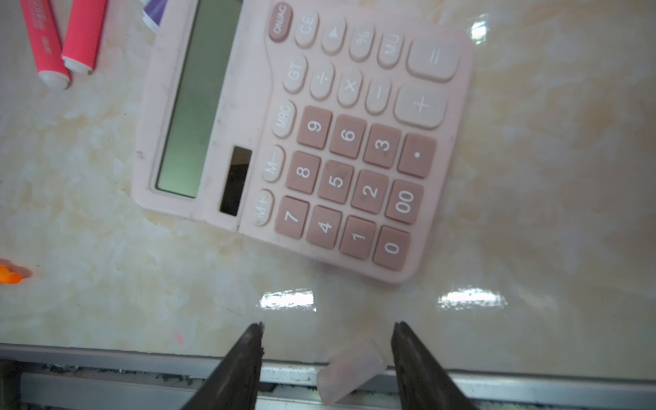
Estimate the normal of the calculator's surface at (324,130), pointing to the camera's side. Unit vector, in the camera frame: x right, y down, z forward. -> [-0.08, 0.00, -1.00]
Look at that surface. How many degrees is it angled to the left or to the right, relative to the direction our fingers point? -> 7 deg left
